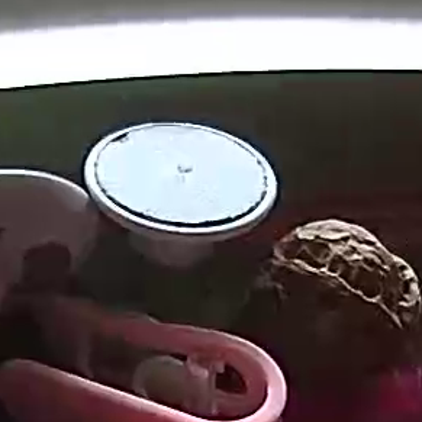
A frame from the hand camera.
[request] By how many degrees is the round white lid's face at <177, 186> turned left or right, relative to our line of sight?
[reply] right by 7°
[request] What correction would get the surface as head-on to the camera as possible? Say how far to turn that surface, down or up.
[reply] turn it down by 51°
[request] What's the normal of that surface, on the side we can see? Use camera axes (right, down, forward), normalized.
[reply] [0.10, -0.76, -0.65]
